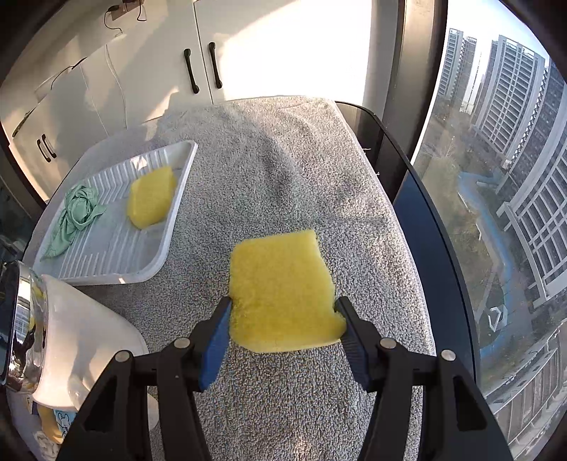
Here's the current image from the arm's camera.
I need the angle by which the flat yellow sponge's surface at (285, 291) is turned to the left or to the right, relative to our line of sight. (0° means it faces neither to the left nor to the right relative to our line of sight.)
9 deg left

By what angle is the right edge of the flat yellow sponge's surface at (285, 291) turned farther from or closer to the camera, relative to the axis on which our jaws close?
9 deg closer

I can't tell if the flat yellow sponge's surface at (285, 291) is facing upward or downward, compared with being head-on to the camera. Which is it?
Up

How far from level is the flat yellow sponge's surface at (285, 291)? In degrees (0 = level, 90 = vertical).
8 deg

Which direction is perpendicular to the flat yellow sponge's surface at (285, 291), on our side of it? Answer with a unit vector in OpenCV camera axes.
x=-0.16, y=-0.64, z=-0.75

